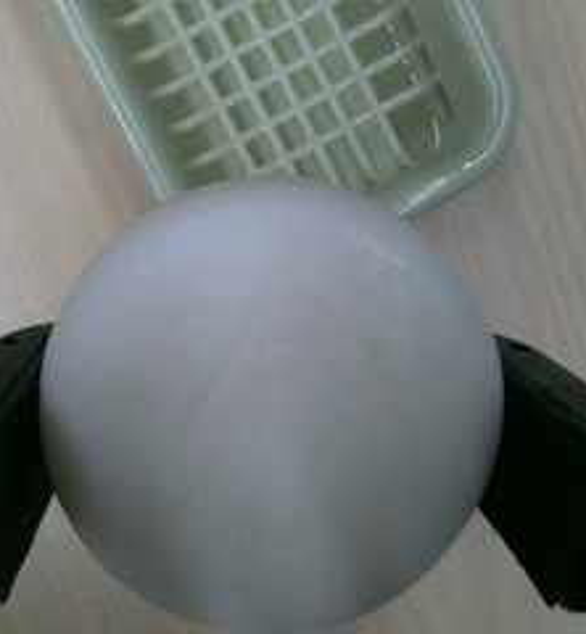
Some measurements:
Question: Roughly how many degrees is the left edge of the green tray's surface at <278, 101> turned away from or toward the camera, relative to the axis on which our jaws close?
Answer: 1 deg away

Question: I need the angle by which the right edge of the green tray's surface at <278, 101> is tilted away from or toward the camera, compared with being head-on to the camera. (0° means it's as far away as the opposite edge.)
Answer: 7 deg away

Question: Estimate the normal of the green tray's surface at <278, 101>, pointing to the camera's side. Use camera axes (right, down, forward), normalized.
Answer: [0.15, 0.10, -0.98]

